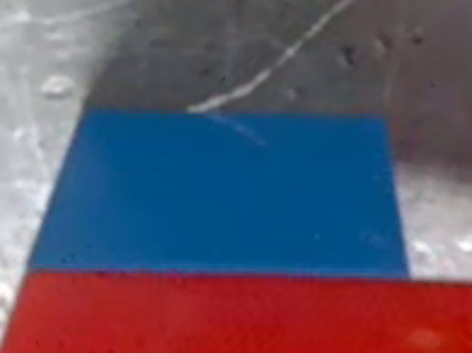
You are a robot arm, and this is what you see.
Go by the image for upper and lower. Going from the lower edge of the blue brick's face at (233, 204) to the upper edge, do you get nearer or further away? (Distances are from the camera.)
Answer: Further away
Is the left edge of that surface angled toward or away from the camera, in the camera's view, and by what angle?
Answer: 2 degrees toward the camera
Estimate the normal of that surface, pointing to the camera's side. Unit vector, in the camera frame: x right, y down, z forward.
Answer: [0.02, -0.90, -0.44]
